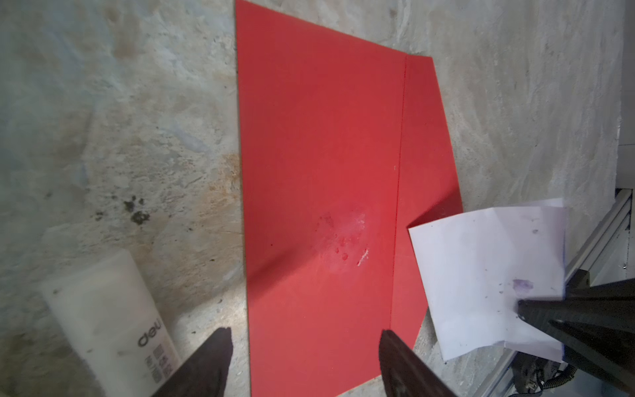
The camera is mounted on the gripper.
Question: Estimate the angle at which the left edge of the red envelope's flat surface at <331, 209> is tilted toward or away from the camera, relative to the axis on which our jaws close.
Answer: toward the camera by 23 degrees

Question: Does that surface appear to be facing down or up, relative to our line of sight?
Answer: down

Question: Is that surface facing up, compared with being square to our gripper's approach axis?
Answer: yes

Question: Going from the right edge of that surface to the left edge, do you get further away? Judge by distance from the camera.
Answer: no

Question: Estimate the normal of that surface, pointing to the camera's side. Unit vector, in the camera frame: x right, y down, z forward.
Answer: (0.45, 0.10, -0.89)

